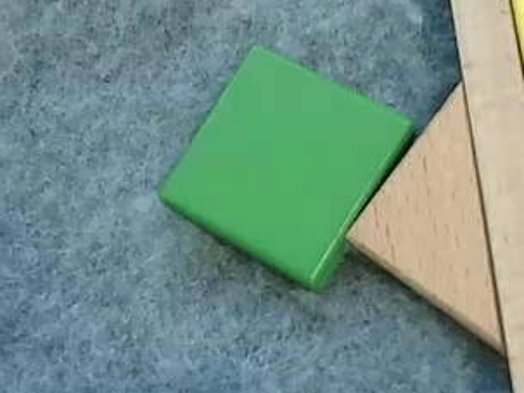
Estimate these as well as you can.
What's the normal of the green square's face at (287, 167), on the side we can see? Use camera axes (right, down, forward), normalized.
[-0.28, -0.29, -0.91]
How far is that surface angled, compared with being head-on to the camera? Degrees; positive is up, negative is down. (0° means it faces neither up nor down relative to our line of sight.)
20
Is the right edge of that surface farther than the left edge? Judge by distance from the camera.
no
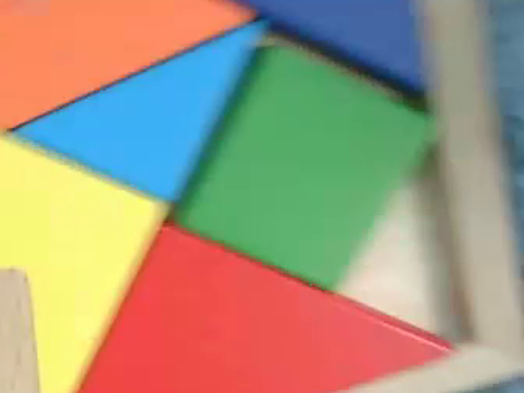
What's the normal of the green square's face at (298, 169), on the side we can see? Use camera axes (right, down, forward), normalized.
[0.23, 0.16, -0.96]
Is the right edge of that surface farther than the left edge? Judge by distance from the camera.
yes
